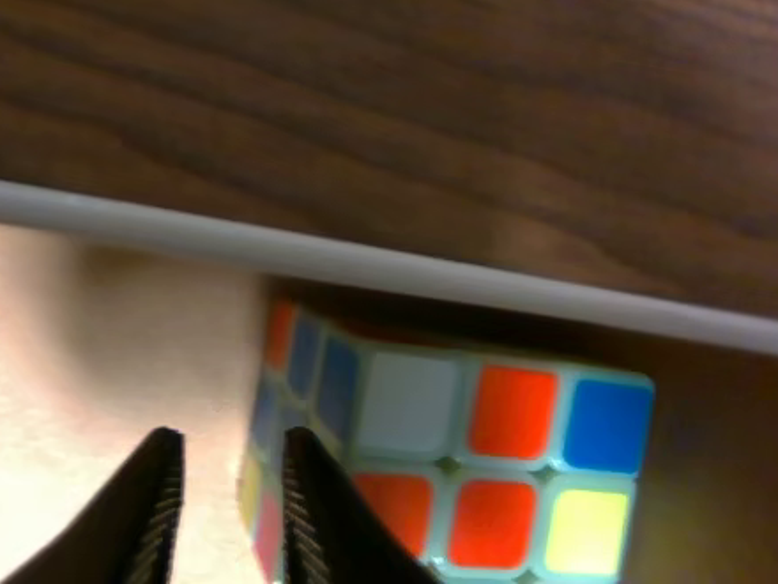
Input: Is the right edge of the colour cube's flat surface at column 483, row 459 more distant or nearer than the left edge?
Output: more distant
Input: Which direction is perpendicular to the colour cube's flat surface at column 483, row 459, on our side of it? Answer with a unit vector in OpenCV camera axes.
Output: x=0.44, y=0.05, z=-0.90
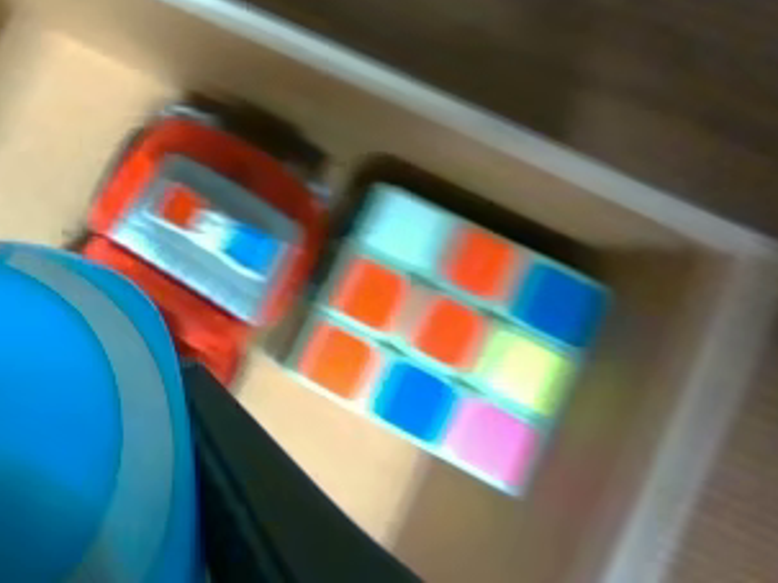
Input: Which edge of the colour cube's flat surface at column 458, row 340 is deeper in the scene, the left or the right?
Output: right
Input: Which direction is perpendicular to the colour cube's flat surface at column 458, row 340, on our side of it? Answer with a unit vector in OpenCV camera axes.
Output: x=0.28, y=0.03, z=-0.96
